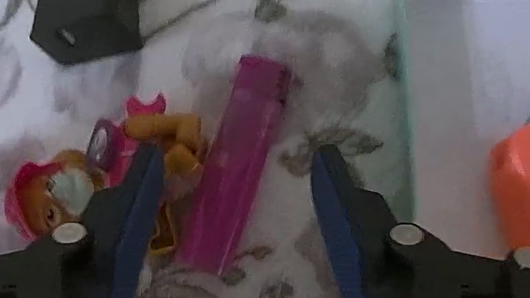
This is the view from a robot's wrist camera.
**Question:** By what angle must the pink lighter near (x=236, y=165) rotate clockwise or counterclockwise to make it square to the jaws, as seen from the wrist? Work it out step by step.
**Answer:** Ends: upper (x=271, y=60); lower (x=199, y=269)
Axis, lower to upper (right, down, forward): x=0.30, y=-0.95, z=0.09
Fingers: x=-0.07, y=-0.49, z=0.87
Result: turn it 22 deg counterclockwise

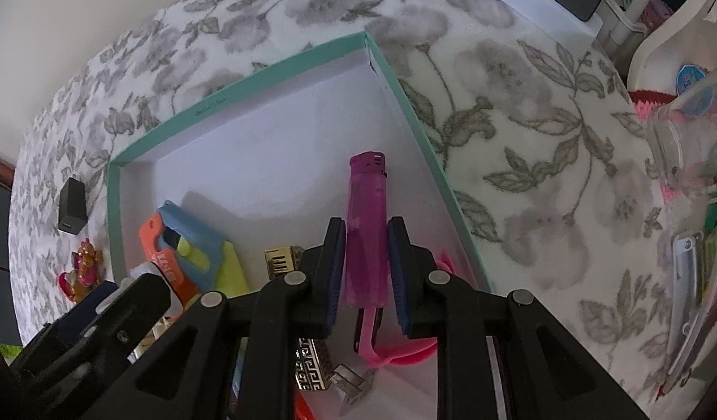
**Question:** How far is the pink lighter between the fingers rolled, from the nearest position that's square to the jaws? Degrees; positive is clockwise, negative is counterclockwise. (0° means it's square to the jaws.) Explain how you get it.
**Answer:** Ends: upper (x=367, y=151); lower (x=365, y=308)
Axis, lower to upper (right, down, forward): x=0.02, y=-0.95, z=0.30
Fingers: x=0.01, y=-0.45, z=0.89
Result: 1

